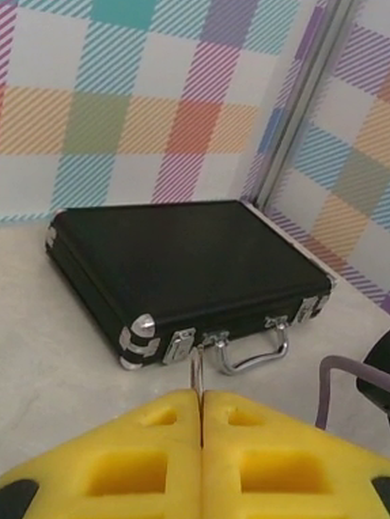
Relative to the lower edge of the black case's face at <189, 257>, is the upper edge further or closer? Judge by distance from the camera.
further
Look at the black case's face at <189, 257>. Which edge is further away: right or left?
right
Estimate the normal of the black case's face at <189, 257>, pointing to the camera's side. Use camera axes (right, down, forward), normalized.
x=0.32, y=-0.80, z=-0.51
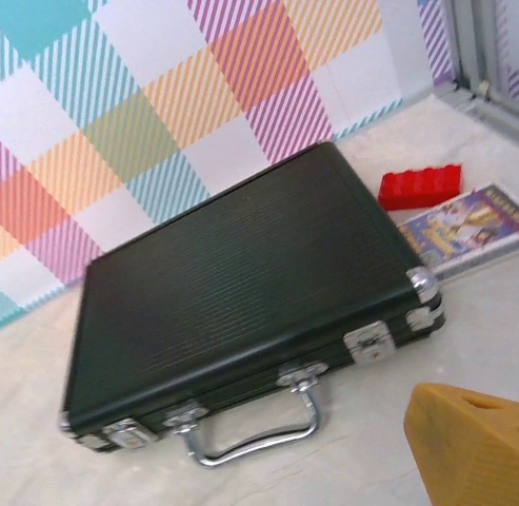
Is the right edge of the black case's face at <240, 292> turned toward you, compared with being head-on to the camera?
yes
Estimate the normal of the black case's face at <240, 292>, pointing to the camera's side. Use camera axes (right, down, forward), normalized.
x=-0.39, y=-0.63, z=-0.67
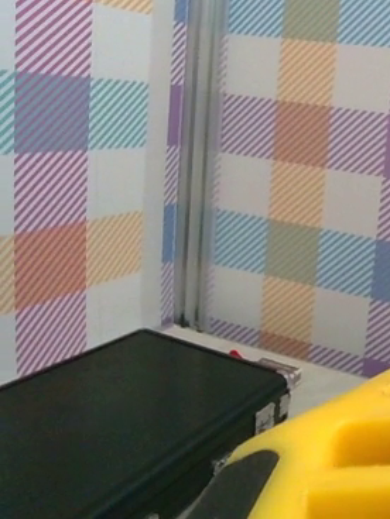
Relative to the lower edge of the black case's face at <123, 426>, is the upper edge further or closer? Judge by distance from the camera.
further
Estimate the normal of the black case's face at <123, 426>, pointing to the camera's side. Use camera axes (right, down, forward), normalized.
x=0.04, y=-0.95, z=-0.30
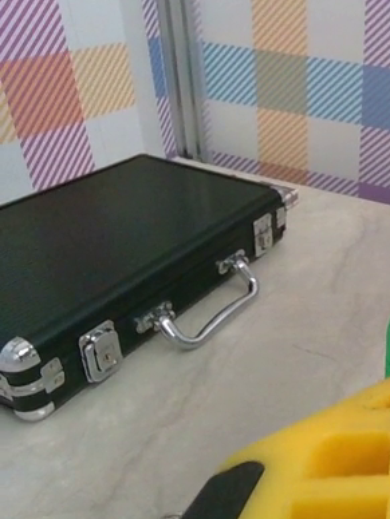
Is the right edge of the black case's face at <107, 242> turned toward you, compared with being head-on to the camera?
yes
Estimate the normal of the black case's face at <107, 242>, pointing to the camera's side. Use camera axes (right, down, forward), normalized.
x=-0.10, y=-0.85, z=-0.52
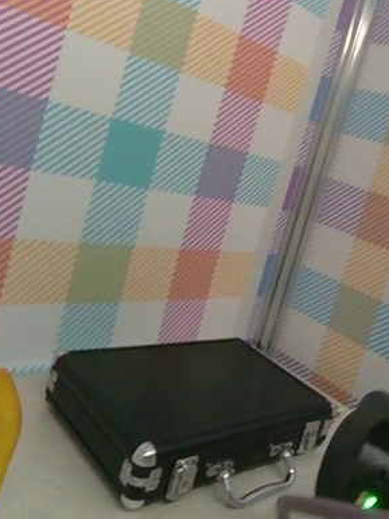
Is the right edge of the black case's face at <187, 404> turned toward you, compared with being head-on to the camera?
no
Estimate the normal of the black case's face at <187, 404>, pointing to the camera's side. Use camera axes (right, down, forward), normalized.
x=0.26, y=-0.93, z=-0.25
